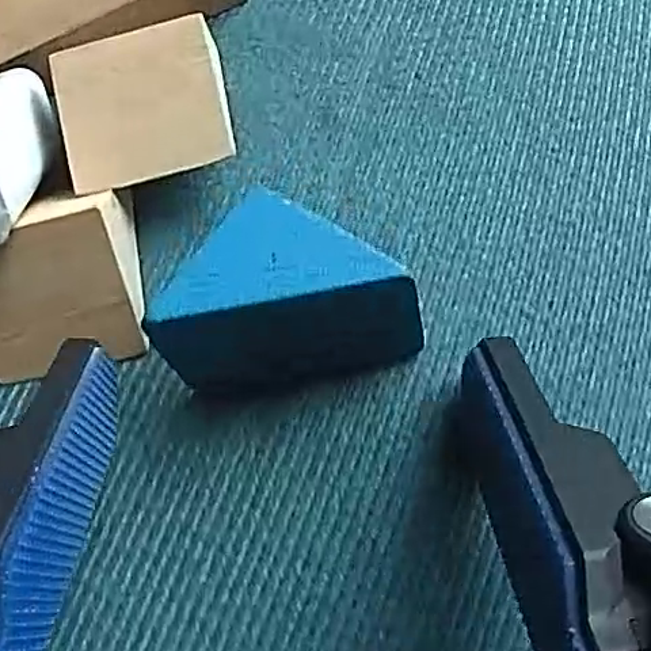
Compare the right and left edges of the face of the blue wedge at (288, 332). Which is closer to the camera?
left
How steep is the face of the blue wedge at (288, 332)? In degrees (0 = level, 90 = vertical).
86°
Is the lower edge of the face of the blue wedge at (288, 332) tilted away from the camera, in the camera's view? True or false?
true
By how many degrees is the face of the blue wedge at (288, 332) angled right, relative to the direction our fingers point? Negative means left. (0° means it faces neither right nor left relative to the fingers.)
9
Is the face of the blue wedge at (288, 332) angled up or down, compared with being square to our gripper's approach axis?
down
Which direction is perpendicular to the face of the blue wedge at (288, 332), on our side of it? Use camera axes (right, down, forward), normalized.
[0.15, 0.88, -0.45]
